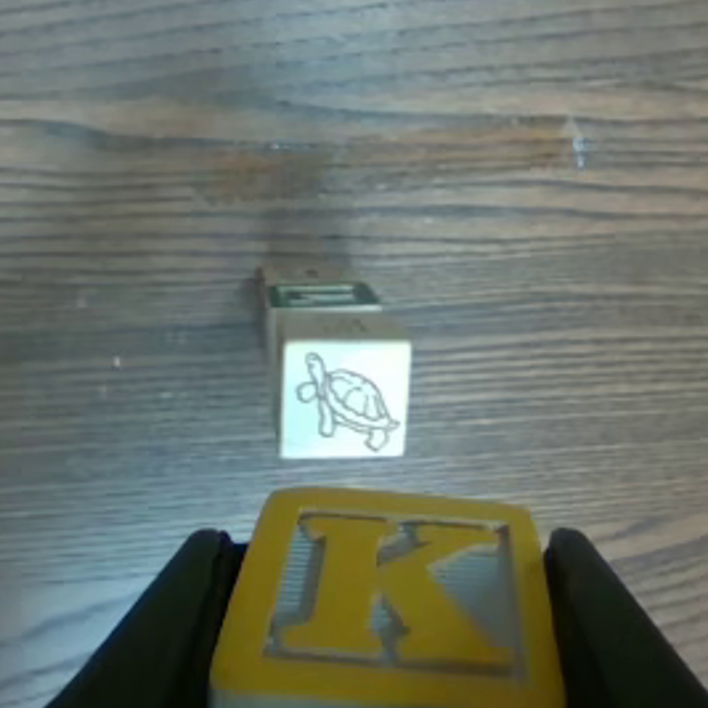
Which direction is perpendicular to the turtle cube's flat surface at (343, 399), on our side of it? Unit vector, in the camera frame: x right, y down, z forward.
x=0.08, y=0.27, z=-0.96
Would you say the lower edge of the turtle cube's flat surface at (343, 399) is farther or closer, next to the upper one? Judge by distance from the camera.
Farther
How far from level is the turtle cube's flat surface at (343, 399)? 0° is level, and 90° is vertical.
5 deg
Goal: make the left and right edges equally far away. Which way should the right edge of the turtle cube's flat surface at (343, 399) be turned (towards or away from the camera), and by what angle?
Turn it towards the camera by 4 deg
